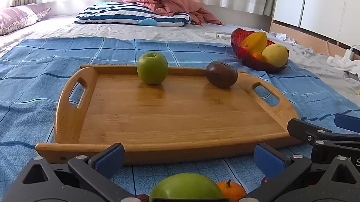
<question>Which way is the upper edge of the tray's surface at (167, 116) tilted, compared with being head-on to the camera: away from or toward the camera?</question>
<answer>Away</answer>
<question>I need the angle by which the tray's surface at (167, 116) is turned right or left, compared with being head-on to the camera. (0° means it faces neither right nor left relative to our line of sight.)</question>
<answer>9 deg right</answer>
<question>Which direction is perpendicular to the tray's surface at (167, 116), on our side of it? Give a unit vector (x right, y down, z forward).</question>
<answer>x=0.12, y=-0.87, z=-0.49</answer>
